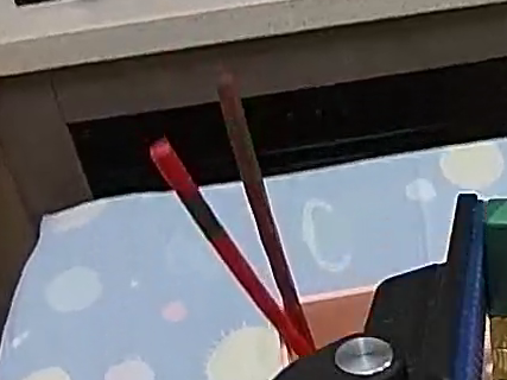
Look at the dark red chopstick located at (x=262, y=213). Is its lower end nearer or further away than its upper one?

Further away

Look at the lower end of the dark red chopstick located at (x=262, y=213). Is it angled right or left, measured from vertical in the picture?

Right

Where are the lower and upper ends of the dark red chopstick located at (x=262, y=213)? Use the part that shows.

(x=309, y=351) and (x=223, y=73)

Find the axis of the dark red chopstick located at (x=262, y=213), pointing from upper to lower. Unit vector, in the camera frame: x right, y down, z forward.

x=0.27, y=0.93, z=0.24

